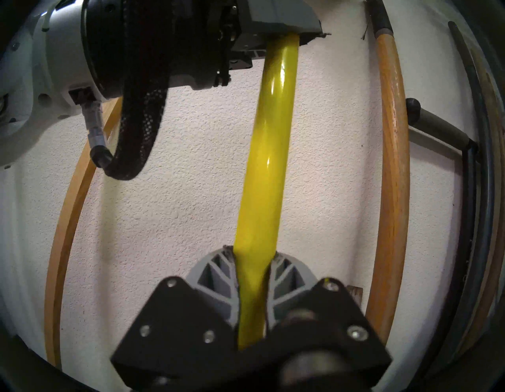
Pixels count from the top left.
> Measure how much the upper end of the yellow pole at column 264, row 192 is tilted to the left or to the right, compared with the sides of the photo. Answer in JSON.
{"direction": "right", "degrees": 7}
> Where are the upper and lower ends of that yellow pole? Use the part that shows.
column 282, row 33 and column 244, row 348
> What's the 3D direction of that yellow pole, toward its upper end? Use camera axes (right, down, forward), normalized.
x=0.13, y=-0.99, z=0.04
